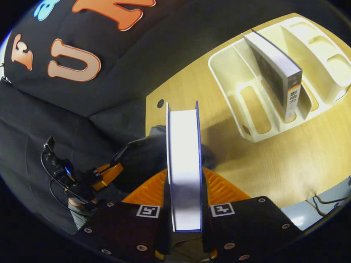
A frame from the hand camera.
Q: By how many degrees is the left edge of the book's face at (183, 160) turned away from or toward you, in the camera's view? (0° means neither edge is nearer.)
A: 2 deg away from me
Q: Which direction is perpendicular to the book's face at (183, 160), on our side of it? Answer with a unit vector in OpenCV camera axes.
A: (-0.10, -0.18, -0.98)
